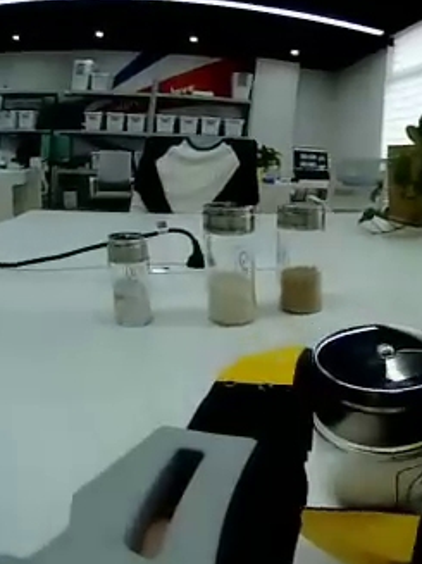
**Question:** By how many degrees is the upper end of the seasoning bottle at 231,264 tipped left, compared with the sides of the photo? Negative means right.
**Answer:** 2

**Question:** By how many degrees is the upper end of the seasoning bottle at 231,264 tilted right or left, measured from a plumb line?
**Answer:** 0 degrees

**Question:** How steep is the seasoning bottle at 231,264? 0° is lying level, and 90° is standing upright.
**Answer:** 90 degrees

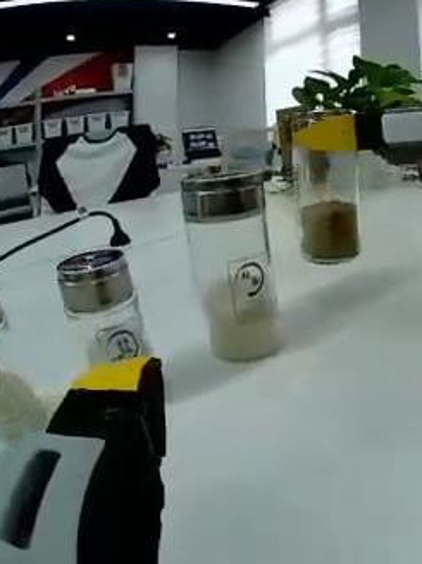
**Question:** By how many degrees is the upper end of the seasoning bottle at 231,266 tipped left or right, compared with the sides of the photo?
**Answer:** left by 11 degrees

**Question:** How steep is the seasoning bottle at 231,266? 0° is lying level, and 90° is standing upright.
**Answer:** 86 degrees

